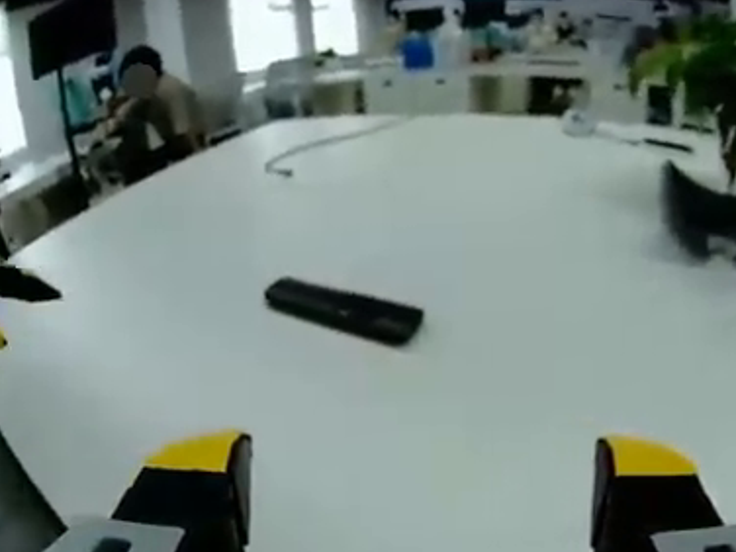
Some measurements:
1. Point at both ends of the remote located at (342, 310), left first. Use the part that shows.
(265, 289) and (421, 329)
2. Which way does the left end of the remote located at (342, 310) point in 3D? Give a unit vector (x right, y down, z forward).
[-0.85, -0.16, 0.50]
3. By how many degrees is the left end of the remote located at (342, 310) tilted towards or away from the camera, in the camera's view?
Away from the camera by 34°
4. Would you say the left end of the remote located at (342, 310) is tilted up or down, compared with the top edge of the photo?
Up
